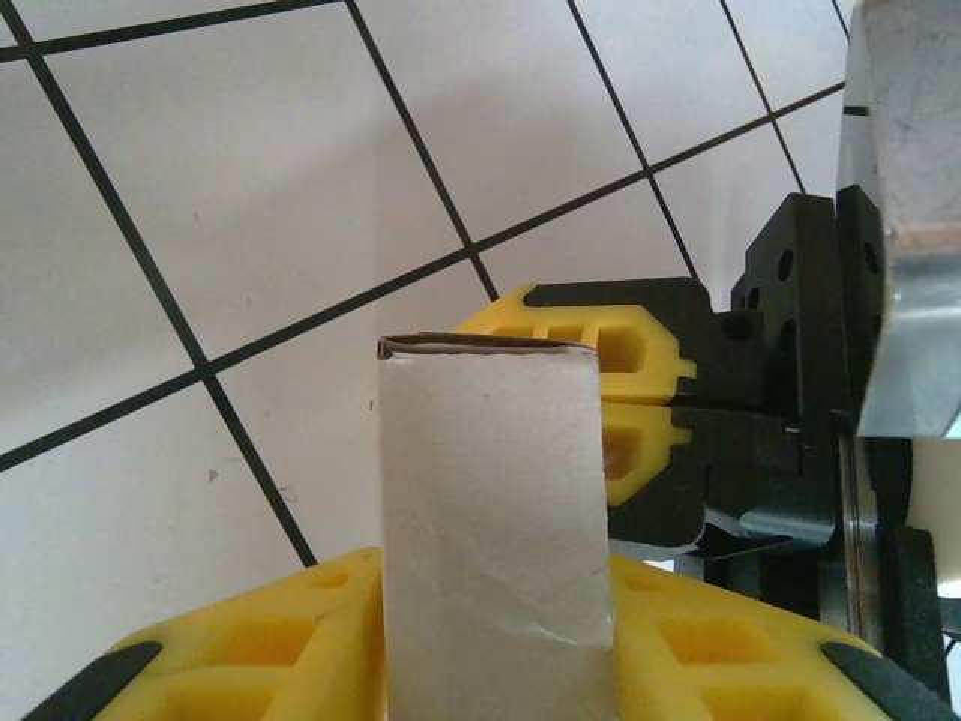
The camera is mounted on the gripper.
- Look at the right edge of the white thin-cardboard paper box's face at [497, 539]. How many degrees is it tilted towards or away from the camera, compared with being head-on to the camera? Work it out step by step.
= Normal (right, down, forward): [0.08, -0.14, -0.99]
Result: 6 degrees away from the camera
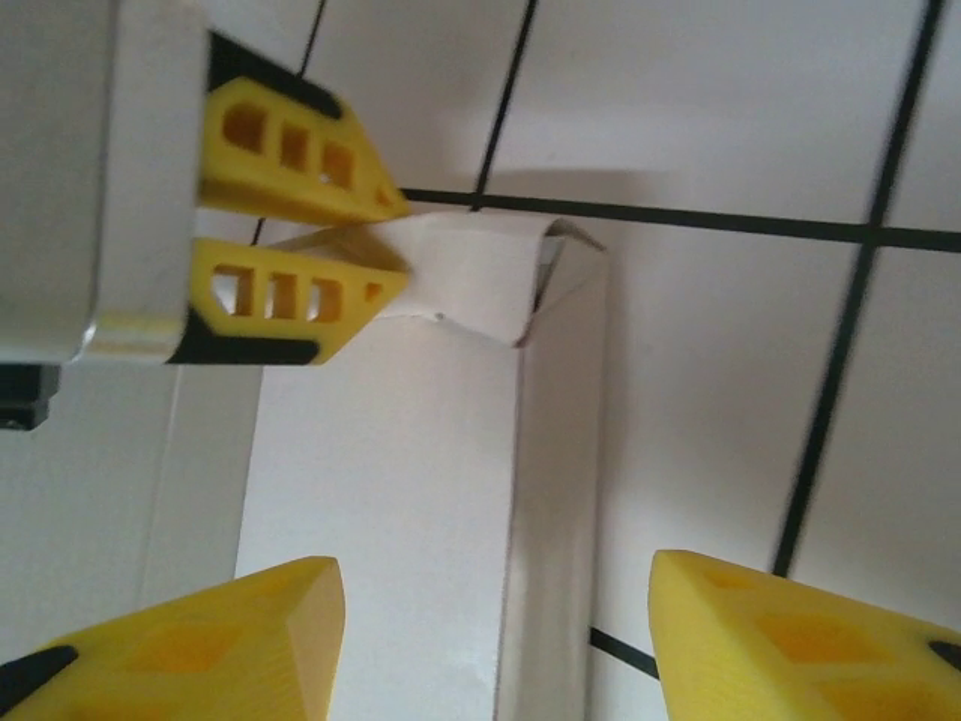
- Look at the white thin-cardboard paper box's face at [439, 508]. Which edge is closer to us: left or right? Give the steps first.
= Normal (right, down, forward): [-0.53, -0.16, -0.83]
Result: the right edge
